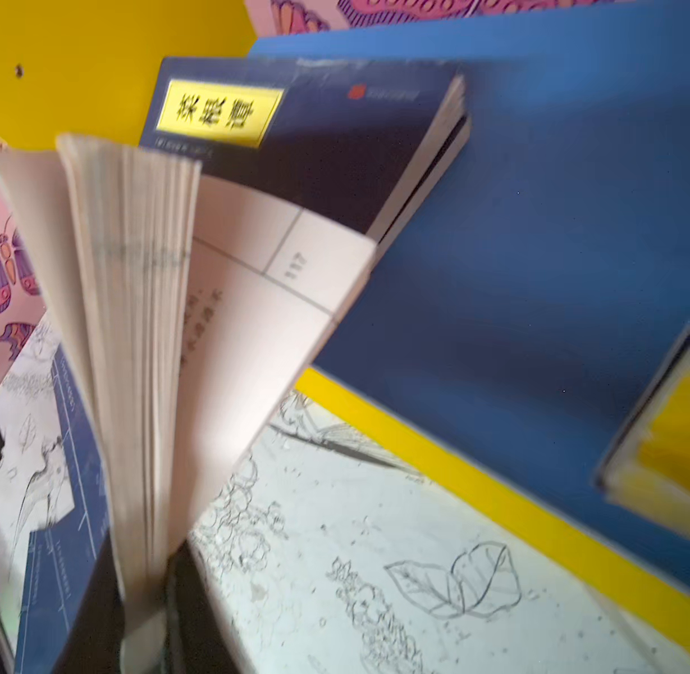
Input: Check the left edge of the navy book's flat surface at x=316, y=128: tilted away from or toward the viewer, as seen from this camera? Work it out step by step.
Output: Normal (right, down, forward): x=-0.25, y=-0.12, z=-0.96
Result: Away from the viewer.
